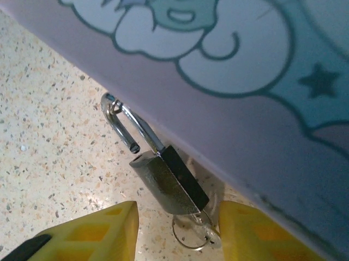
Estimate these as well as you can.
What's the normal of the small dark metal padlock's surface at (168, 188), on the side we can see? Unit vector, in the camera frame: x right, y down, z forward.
x=-0.47, y=0.38, z=-0.80

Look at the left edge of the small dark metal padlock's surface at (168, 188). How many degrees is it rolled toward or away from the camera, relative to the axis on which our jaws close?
away from the camera by 28 degrees

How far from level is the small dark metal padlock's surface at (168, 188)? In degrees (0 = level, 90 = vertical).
36 degrees

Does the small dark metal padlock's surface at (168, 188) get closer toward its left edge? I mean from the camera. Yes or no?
no

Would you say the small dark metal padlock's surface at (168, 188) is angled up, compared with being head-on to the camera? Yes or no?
no

